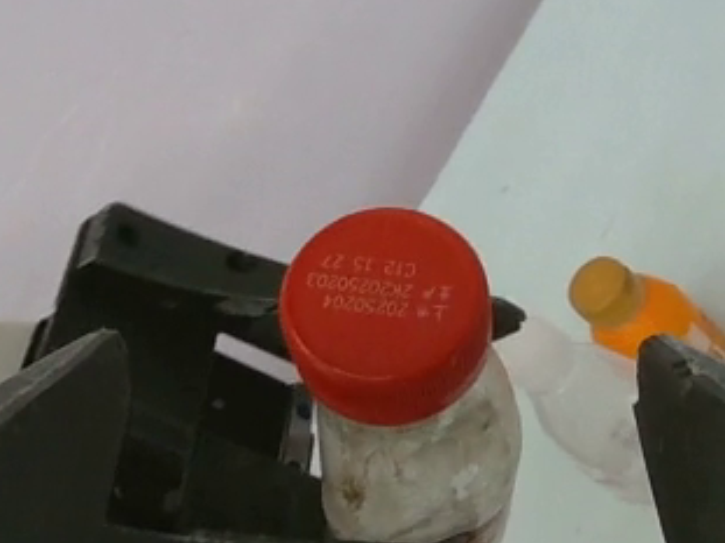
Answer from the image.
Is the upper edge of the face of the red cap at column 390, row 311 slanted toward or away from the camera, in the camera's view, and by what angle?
away from the camera by 25 deg
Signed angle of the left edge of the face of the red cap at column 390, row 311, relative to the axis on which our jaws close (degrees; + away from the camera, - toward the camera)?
2
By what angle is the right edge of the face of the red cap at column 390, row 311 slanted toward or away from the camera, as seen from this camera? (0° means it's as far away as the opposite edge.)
toward the camera by 3 deg
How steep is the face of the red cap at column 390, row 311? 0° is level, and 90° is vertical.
41 deg
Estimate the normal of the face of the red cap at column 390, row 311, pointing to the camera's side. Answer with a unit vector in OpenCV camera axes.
x=-0.07, y=-0.46, z=-0.89
